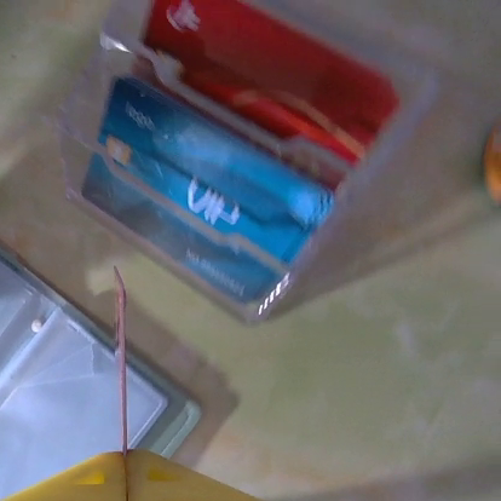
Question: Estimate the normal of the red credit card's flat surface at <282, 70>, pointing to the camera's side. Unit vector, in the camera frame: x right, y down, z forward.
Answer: x=-0.33, y=0.41, z=-0.85

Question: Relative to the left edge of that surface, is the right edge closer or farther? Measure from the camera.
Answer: closer

